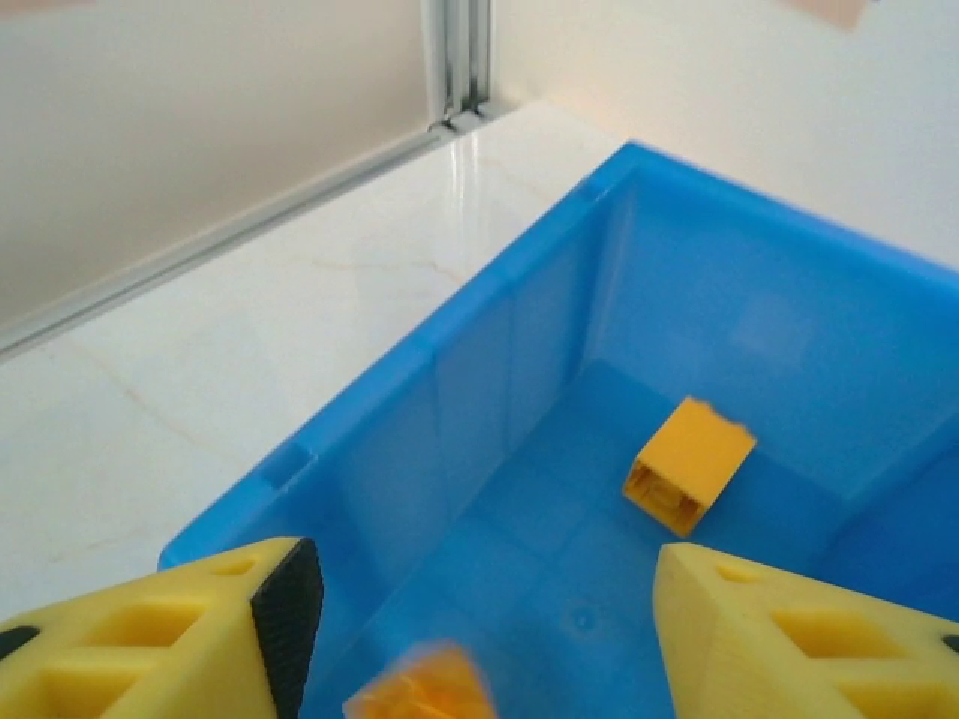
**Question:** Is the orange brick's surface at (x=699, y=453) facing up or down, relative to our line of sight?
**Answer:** up

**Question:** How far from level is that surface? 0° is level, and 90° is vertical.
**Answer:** 1°

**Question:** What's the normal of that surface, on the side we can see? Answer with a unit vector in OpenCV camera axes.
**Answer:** [-0.01, -0.61, -0.79]

